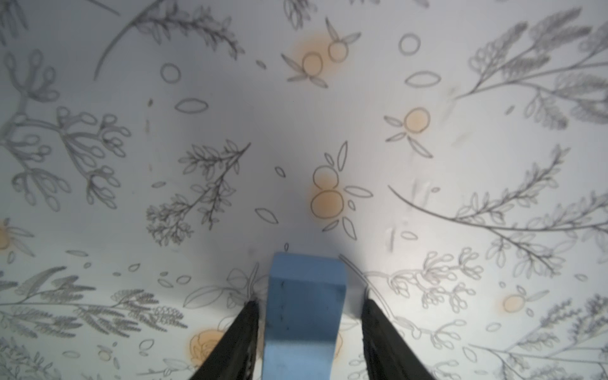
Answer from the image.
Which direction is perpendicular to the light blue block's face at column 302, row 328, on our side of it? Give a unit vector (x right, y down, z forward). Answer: (0.03, 0.23, -0.97)
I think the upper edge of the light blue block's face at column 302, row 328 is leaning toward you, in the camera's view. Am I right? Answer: yep
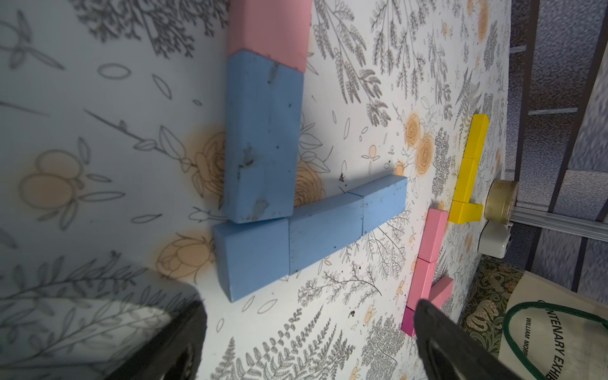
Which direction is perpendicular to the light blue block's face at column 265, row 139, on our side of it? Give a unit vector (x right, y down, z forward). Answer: (0.65, 0.20, -0.73)
